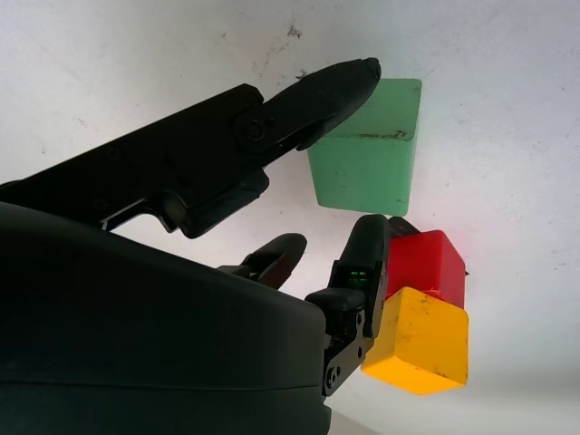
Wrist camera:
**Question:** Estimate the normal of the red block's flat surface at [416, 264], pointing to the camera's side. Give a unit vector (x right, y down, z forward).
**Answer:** x=-0.58, y=-0.60, z=-0.55

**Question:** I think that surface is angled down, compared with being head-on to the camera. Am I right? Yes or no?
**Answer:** no

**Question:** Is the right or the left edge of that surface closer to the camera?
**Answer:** the right edge

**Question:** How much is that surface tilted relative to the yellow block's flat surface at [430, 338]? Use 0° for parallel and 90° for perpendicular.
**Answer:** 51°

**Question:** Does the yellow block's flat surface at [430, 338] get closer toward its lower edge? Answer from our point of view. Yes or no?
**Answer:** yes

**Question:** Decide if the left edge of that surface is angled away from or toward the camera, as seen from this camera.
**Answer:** toward the camera

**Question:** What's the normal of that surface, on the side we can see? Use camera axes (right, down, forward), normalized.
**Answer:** x=0.24, y=-0.52, z=-0.82

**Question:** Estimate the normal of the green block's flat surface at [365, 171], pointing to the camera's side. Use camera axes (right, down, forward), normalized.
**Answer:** x=-0.35, y=0.72, z=-0.60

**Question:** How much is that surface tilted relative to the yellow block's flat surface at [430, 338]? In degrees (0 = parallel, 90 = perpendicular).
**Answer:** 88°

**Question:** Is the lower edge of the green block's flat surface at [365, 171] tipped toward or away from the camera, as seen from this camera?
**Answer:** away from the camera

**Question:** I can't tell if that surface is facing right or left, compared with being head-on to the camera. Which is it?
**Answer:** left

